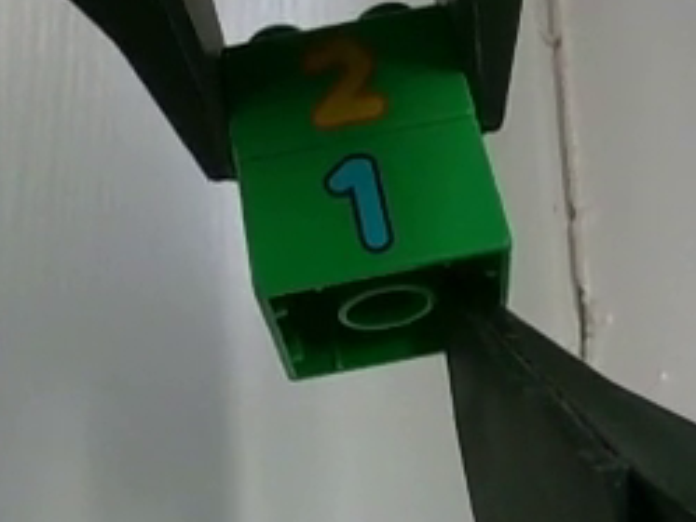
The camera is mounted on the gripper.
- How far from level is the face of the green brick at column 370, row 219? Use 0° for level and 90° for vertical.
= 31 deg
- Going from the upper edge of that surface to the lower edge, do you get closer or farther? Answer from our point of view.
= Closer
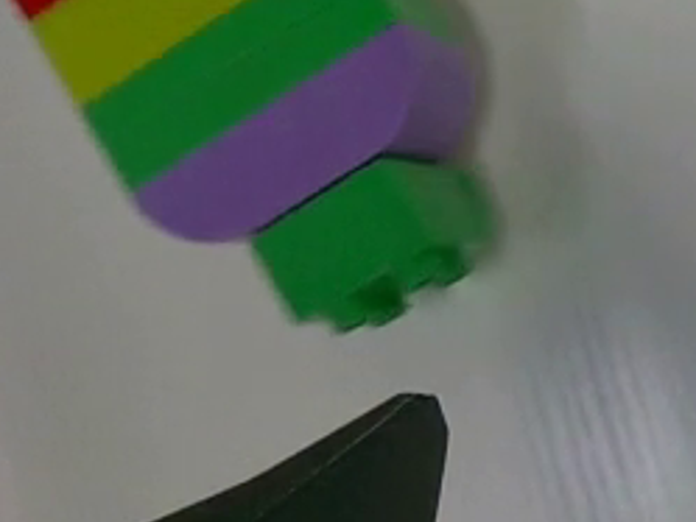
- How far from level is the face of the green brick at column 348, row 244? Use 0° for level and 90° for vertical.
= 9 deg
